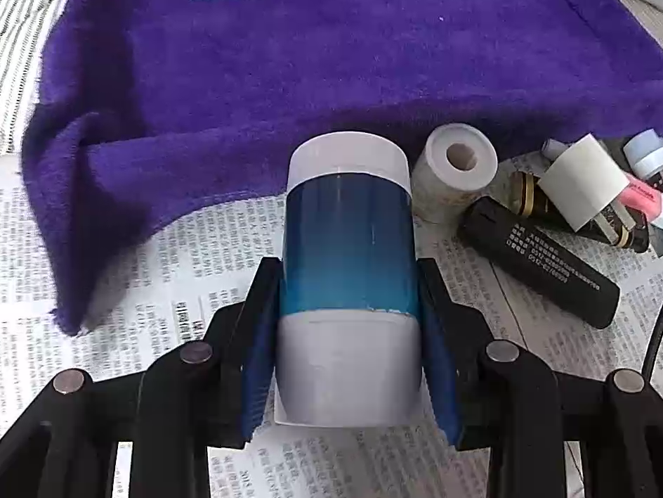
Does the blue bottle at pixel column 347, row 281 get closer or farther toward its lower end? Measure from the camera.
Closer.

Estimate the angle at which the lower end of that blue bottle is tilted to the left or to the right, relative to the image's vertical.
Right by 4 degrees.

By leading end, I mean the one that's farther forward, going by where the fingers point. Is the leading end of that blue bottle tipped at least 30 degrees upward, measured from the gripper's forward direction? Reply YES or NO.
YES

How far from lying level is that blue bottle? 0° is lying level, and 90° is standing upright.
1 degree.

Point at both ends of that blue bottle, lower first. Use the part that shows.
column 358, row 428 and column 336, row 131

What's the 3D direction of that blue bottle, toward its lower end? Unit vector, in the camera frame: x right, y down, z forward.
x=0.06, y=0.95, z=-0.31

